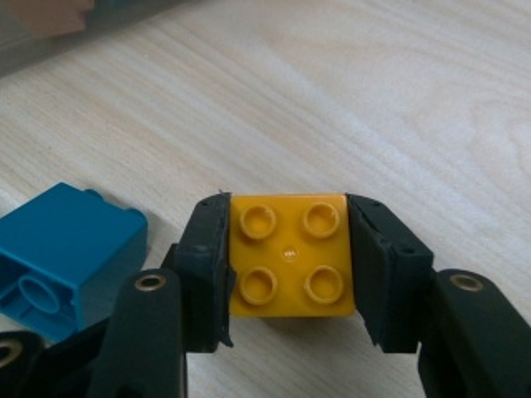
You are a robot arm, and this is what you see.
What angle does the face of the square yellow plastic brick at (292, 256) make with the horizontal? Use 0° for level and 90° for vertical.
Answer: 3 deg
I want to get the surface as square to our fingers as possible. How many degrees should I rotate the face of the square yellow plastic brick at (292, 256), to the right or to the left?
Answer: Turn it right by 2 deg
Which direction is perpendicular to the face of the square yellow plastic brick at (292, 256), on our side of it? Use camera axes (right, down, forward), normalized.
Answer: [0.01, -0.20, -0.98]
